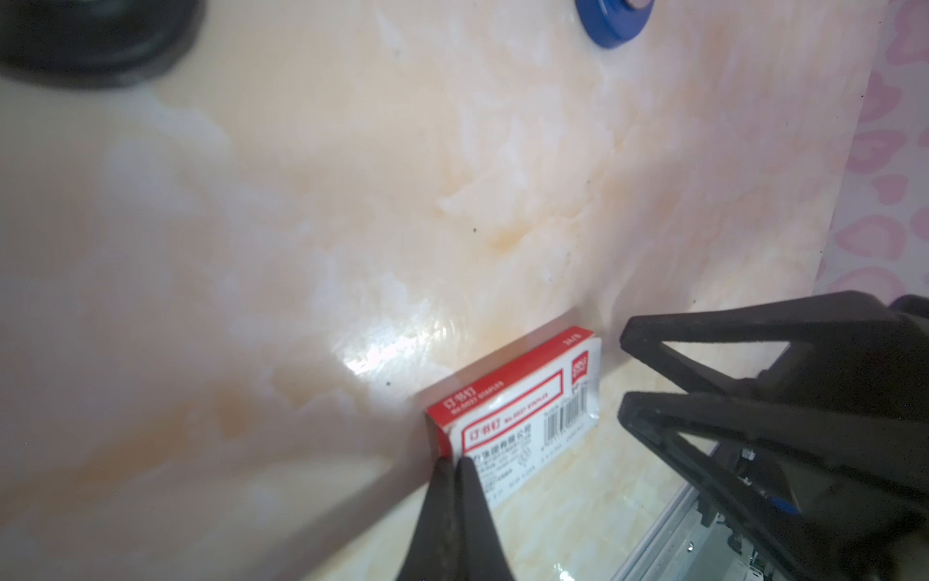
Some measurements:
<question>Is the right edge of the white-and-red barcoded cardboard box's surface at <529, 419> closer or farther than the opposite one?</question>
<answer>Farther.</answer>
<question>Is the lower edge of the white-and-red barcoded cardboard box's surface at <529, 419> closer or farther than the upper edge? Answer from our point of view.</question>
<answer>Farther.</answer>
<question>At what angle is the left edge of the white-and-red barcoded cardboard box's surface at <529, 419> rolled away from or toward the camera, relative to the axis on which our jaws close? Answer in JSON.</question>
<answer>{"direction": "toward", "degrees": 33}</answer>
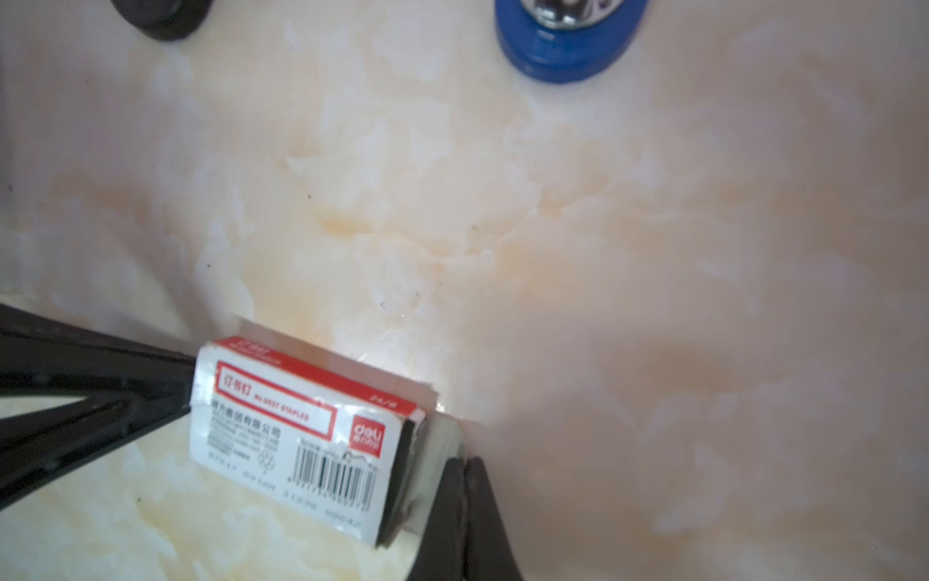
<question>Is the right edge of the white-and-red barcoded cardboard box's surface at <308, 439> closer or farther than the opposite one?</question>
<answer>Closer.</answer>
